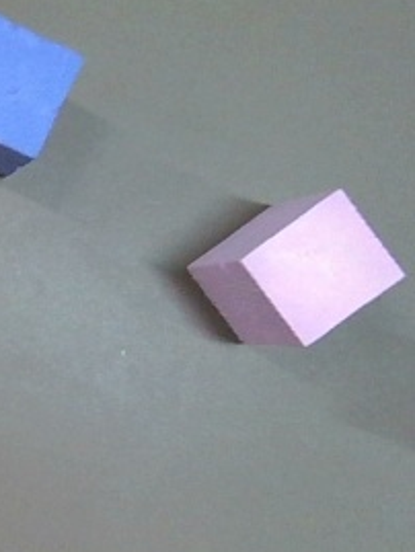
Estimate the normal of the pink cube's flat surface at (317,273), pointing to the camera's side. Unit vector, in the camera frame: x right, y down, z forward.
(0.45, -0.05, -0.89)
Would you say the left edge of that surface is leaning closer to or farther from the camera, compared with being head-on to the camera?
Closer to the camera
